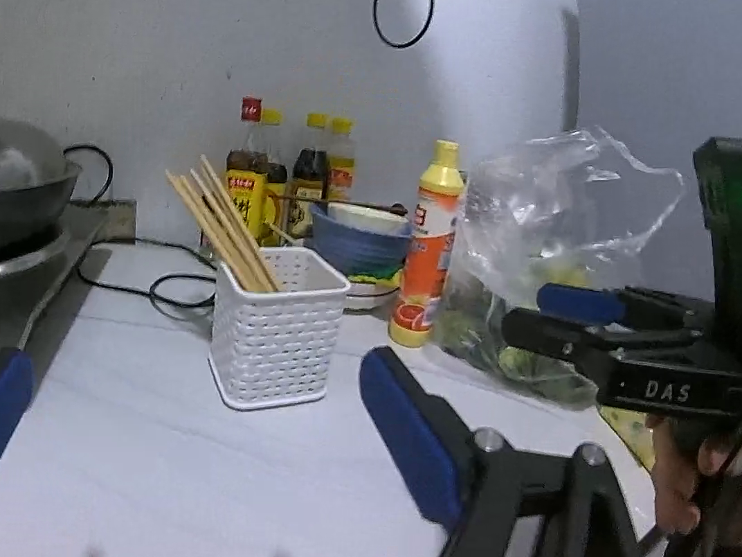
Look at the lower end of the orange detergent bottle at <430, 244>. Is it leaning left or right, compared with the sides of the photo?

Left.

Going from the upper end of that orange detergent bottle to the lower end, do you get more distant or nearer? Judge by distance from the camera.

More distant.

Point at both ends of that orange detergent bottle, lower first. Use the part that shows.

<405, 346> and <446, 140>

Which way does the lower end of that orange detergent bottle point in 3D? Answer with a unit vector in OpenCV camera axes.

(-0.18, 0.92, 0.34)

